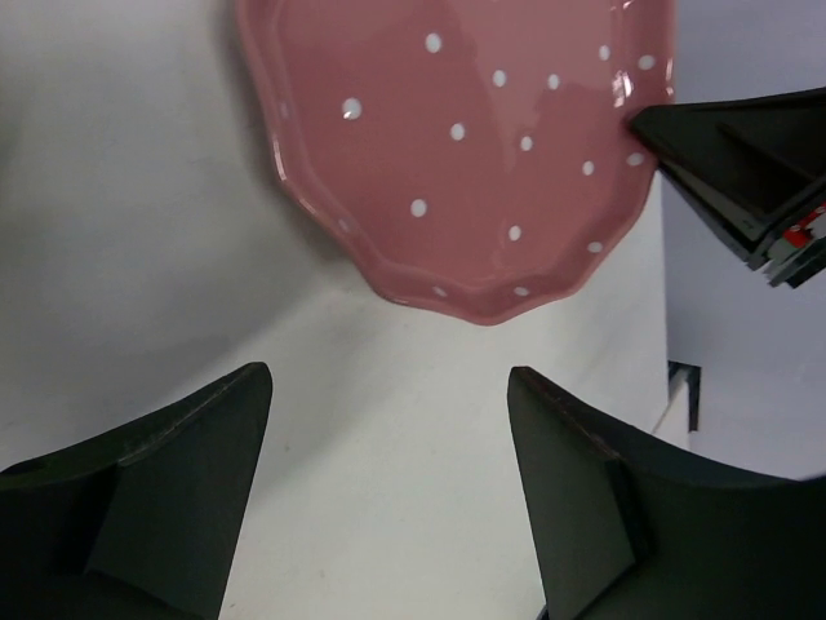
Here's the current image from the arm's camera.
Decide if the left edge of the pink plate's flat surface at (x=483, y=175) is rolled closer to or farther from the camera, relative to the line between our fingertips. closer to the camera
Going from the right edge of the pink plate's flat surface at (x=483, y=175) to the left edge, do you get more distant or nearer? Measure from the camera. nearer
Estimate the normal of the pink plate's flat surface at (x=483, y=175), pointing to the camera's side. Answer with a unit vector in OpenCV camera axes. (0.46, 0.17, -0.87)
